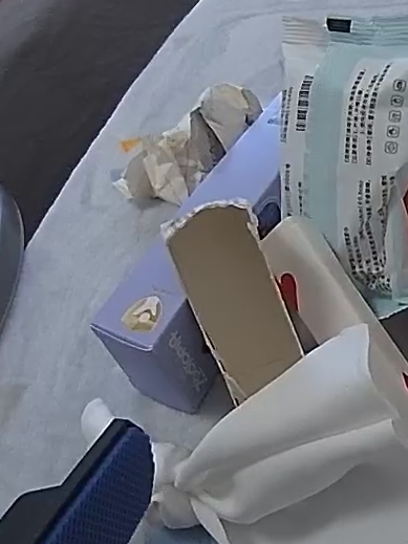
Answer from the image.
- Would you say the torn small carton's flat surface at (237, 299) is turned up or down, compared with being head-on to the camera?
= down
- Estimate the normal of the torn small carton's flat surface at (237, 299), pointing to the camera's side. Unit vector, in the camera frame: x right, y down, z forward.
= (-0.01, 0.19, -0.98)
